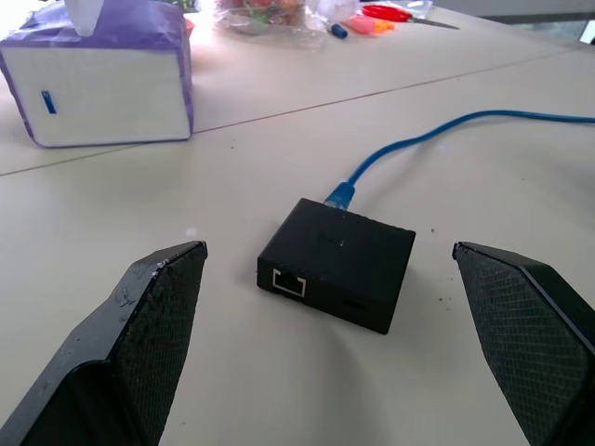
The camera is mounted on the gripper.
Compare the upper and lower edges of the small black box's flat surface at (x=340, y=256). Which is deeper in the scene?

upper

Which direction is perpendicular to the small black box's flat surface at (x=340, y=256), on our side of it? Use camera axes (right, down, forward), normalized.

(0.07, -0.73, -0.68)

